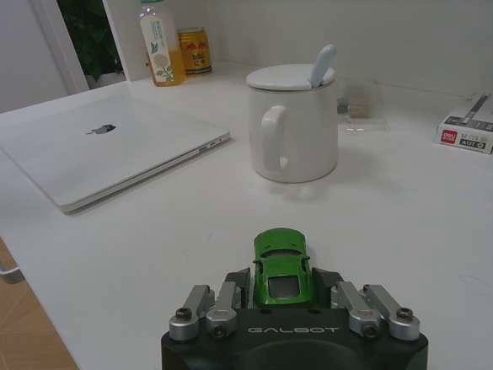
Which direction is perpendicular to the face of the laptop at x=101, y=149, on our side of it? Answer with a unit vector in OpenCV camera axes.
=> (-0.12, -0.84, -0.52)
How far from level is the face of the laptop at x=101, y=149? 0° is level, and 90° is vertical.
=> 1 degree.
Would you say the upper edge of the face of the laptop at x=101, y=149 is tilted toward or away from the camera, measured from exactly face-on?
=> Away.
